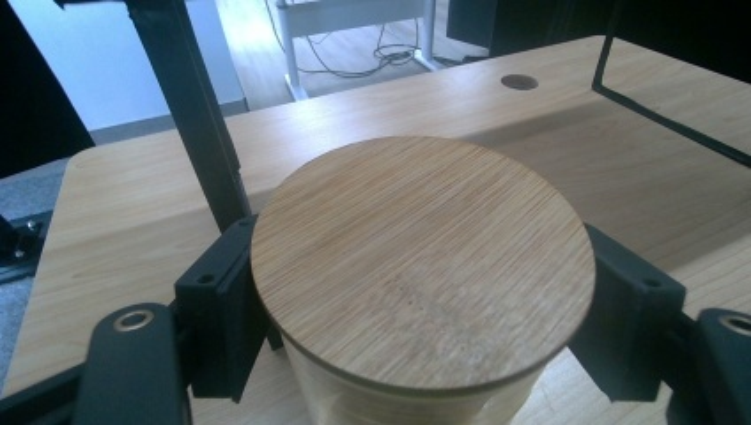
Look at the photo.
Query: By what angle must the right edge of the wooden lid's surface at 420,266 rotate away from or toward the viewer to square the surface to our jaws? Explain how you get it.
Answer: Normal (right, down, forward): (0.01, -0.72, -0.69)
Line between the fingertips: (1.00, 0.01, 0.00)
Result: 0 deg
